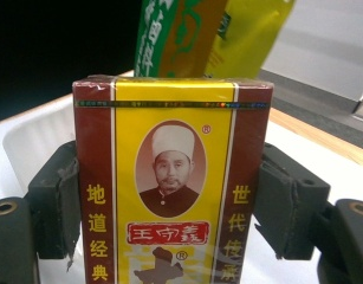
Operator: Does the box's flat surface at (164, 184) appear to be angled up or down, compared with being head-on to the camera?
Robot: down
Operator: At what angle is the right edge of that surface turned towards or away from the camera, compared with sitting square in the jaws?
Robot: 0 deg
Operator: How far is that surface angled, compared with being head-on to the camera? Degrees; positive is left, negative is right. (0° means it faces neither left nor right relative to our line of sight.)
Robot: -6
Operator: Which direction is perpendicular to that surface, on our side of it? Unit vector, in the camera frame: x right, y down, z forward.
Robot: (0.15, 0.29, -0.94)
